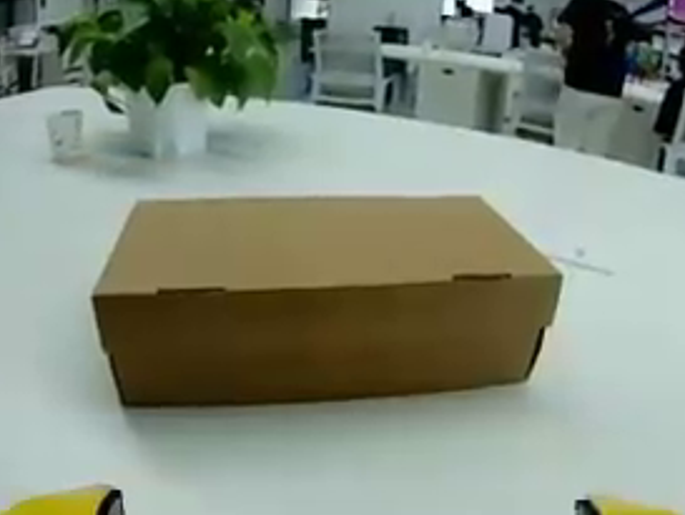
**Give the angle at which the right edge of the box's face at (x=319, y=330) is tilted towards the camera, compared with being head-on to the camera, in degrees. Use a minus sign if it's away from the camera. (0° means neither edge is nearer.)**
-9

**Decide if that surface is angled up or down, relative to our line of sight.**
down

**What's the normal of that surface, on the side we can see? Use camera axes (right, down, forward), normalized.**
[0.16, 0.47, -0.87]

